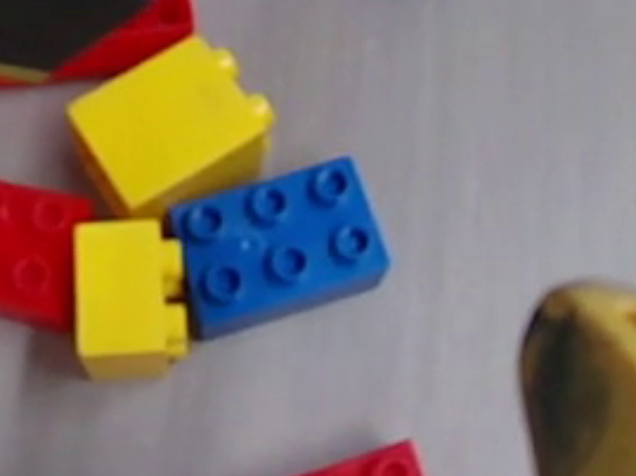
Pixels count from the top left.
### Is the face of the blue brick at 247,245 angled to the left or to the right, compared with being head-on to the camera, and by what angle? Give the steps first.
Normal (right, down, forward): (0.12, -0.30, -0.95)
Result: right by 3 degrees

